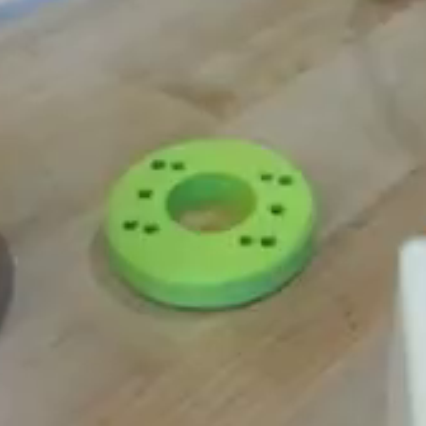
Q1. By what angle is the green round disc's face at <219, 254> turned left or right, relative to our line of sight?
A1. 5° left

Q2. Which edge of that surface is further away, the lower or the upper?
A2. the upper edge

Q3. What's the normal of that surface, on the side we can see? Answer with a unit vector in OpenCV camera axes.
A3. (-0.06, -0.72, -0.70)

